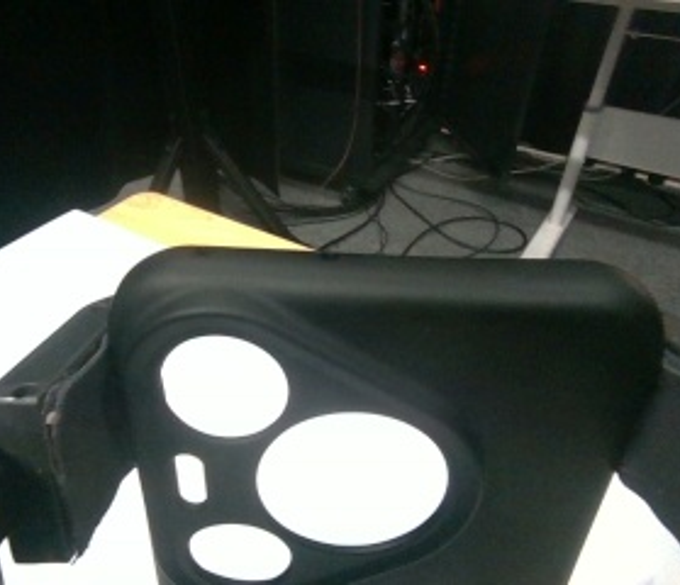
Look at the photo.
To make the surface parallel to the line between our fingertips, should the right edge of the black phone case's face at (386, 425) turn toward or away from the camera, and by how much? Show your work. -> Normal (right, down, forward): [0.02, 0.38, -0.92]
Line between the fingertips: [1.00, 0.01, 0.06]
Result: Turn it away from the camera by 2°.
